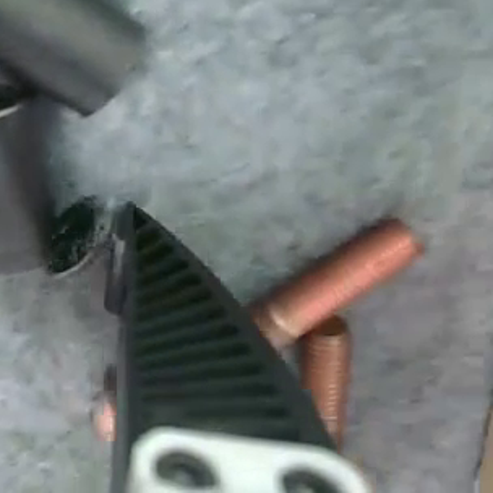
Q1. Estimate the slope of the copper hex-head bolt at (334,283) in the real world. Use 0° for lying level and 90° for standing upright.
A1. 5 degrees.

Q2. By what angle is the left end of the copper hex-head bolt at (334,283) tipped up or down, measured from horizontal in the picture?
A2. Down by 34 degrees.

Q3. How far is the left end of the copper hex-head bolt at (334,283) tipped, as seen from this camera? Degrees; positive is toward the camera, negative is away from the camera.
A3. -4

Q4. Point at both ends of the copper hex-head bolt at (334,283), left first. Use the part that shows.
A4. (261,332) and (410,231)

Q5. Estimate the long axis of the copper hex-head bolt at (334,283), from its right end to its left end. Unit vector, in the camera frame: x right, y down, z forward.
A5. x=-0.79, y=0.60, z=0.12

